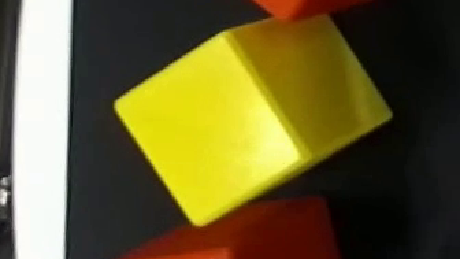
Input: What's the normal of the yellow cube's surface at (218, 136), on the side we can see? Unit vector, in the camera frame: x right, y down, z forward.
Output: x=-0.61, y=0.27, z=-0.75
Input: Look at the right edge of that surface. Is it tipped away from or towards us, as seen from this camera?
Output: towards
